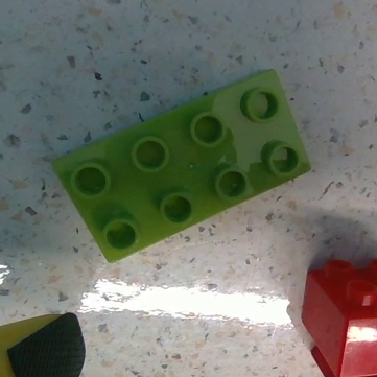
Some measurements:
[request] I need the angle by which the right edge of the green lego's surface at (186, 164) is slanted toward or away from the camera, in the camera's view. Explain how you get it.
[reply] Normal (right, down, forward): x=0.05, y=0.16, z=-0.99
Result: Away from the camera by 2°.
